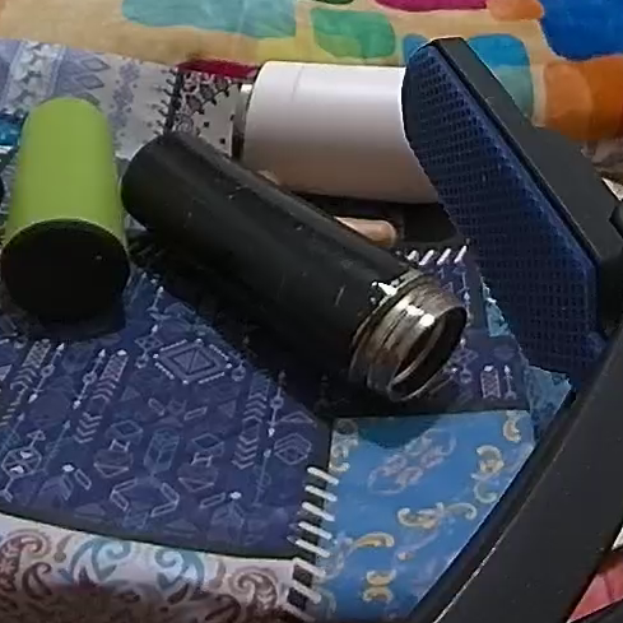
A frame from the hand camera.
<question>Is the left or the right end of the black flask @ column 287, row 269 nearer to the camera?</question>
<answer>right</answer>
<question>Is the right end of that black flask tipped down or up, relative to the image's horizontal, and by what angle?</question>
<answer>down by 36 degrees</answer>
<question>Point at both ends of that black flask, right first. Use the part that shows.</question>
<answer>column 440, row 375 and column 137, row 154</answer>
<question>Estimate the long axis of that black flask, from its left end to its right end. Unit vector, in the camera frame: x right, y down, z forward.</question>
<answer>x=0.68, y=0.55, z=-0.49</answer>
